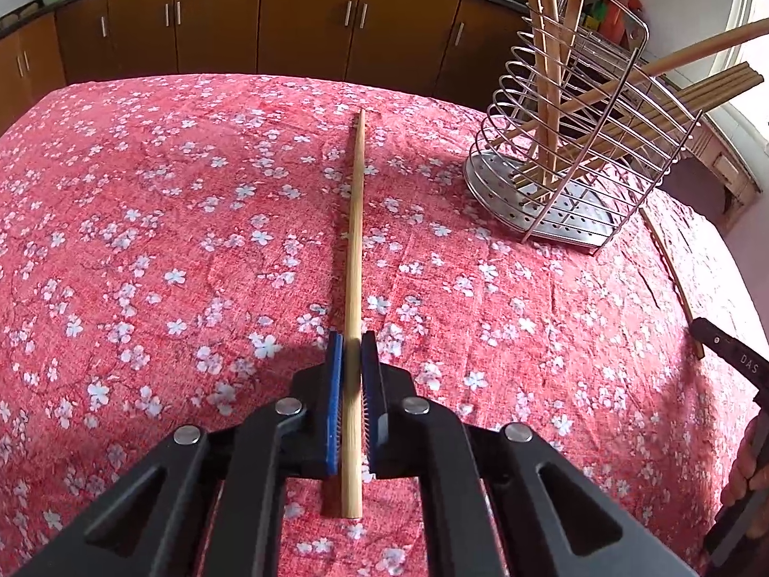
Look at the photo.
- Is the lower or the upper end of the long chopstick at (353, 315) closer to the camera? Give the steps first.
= Ends: upper (359, 109); lower (347, 518)
Axis, lower to upper (right, down, forward): [-0.03, -0.84, 0.55]
Result: lower
